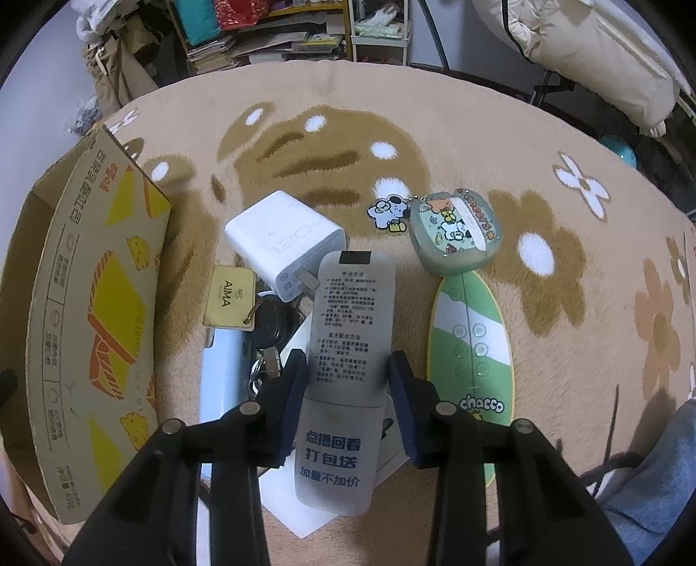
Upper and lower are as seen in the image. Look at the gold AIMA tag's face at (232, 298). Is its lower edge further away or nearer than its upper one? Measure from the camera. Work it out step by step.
Normal (right, down, forward): (0.29, -0.64, -0.71)
Result: nearer
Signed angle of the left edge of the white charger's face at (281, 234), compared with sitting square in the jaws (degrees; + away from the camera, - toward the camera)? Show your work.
Normal (right, down, forward): (-0.08, -0.55, -0.83)
Line between the fingertips: (1.00, 0.00, 0.01)
Result: 5
